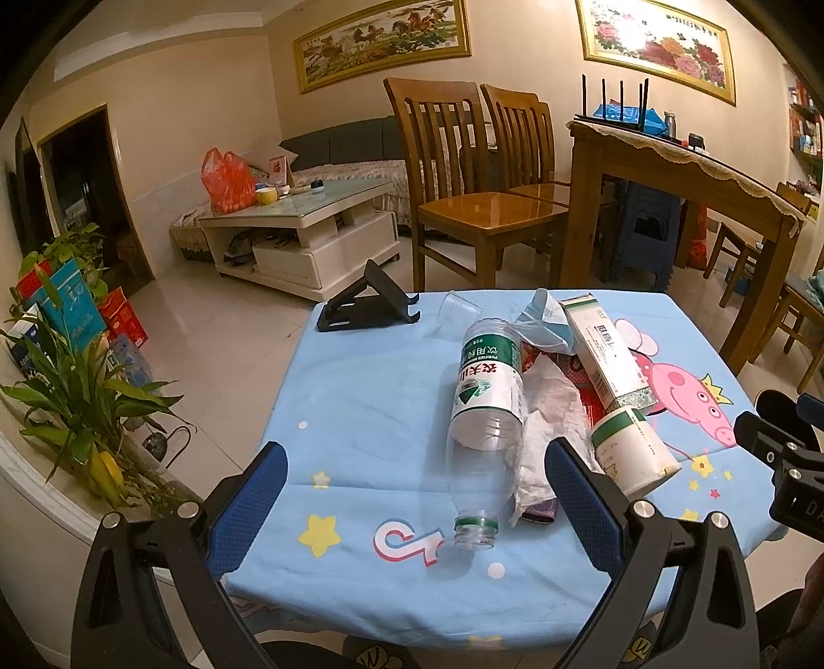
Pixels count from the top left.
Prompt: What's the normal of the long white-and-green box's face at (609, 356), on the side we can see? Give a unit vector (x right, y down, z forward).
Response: [-0.18, -0.66, -0.73]

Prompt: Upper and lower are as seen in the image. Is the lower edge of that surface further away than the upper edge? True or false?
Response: false

